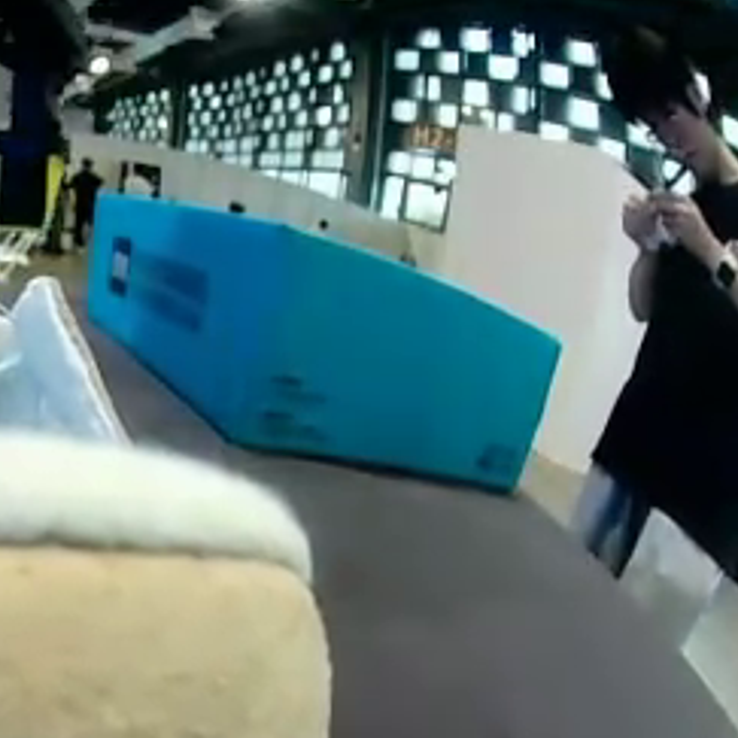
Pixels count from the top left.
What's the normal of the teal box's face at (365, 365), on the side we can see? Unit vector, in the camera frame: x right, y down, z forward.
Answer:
[0.58, 0.33, -0.74]
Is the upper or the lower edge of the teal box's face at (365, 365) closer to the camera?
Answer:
Upper.
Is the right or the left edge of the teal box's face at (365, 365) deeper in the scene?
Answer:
Right.
